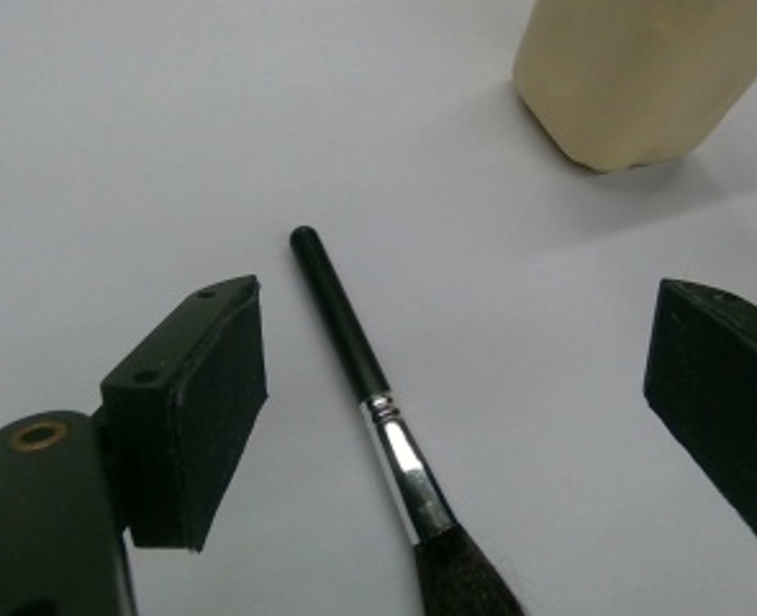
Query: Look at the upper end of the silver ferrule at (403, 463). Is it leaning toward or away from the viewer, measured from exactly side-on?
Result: away from the viewer
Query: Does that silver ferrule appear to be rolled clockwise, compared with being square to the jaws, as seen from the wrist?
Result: no
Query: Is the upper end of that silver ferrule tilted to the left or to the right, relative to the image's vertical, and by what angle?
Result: to the left by 24 degrees
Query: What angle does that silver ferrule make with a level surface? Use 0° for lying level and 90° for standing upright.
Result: 1 degree
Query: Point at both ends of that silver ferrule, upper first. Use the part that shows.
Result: (374, 395) and (434, 534)
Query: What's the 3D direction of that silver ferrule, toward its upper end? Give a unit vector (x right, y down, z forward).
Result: (-0.38, -0.80, 0.45)
